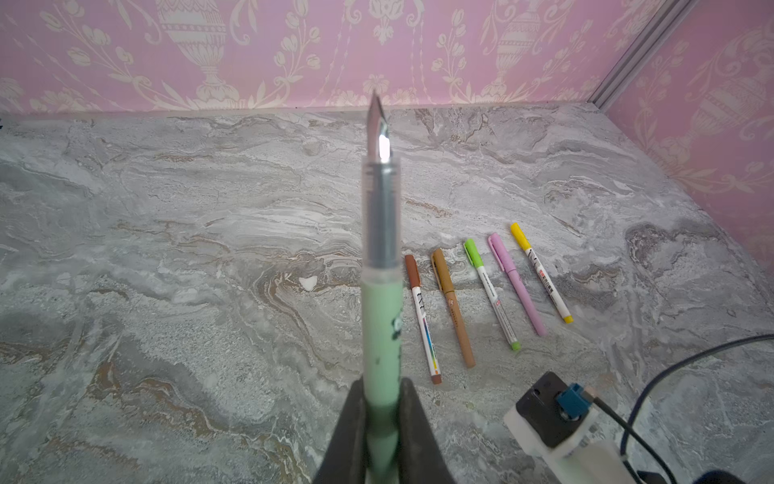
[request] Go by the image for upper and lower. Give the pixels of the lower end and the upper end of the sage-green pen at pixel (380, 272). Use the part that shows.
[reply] (384, 483) and (377, 92)
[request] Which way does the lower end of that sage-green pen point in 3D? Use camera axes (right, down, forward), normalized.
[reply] x=0.01, y=0.98, z=0.20
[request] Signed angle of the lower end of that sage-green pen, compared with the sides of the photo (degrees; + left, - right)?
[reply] -1
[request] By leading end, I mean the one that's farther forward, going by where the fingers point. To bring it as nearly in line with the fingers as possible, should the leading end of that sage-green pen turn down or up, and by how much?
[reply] Turn it down by 74°
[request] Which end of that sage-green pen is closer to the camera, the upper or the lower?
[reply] Upper
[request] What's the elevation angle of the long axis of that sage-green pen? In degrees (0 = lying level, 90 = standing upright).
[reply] 44°
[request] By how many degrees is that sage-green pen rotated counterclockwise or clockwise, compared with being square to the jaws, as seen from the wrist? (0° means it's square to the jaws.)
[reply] Counterclockwise by 1°
